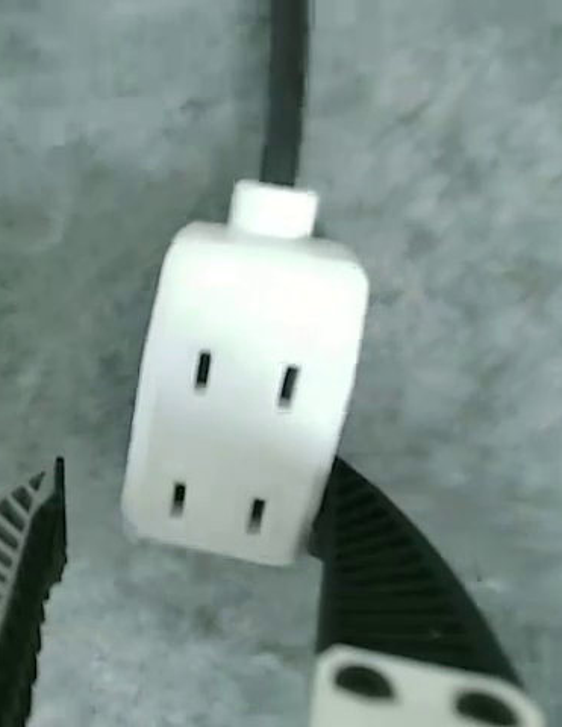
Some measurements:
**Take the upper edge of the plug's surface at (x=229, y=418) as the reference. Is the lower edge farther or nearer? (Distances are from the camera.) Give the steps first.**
Normal (right, down, forward): (0.05, 0.32, -0.95)
Result: Farther.

